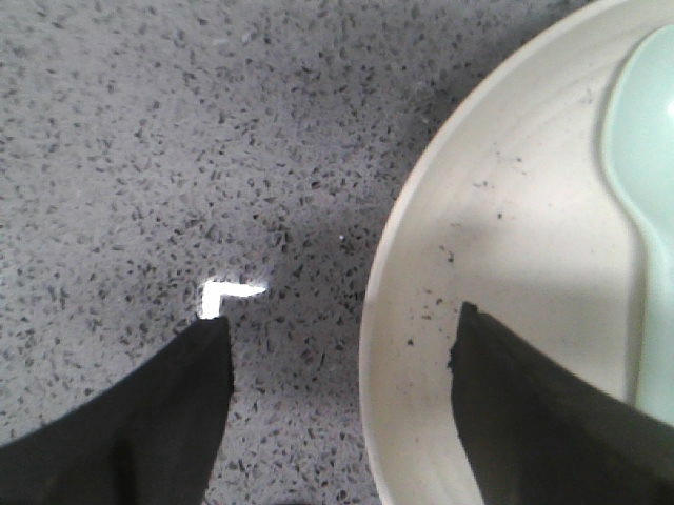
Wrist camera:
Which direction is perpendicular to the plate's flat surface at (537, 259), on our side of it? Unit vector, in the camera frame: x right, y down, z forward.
[-0.06, 0.08, -1.00]
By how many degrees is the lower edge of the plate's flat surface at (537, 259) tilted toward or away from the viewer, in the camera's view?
5° away from the viewer
